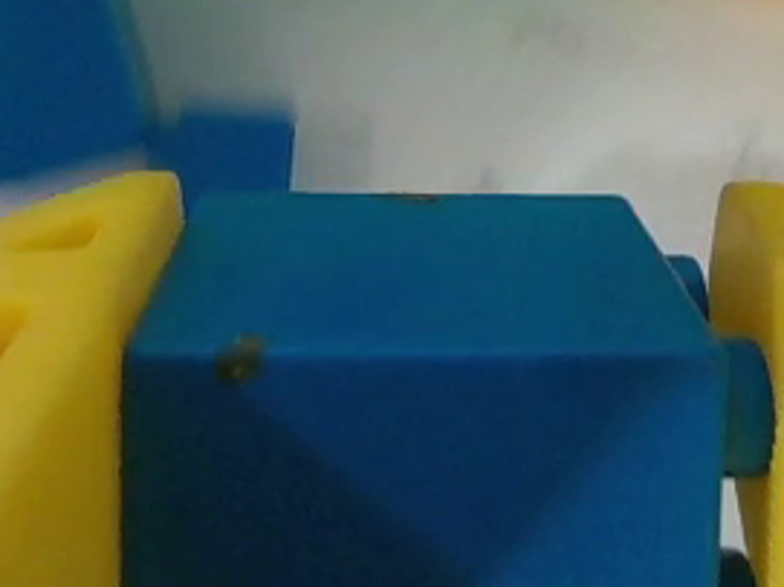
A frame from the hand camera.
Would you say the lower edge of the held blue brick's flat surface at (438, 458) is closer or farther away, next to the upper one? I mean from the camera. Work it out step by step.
Normal (right, down, forward): x=-0.02, y=0.47, z=-0.88
Result: farther away
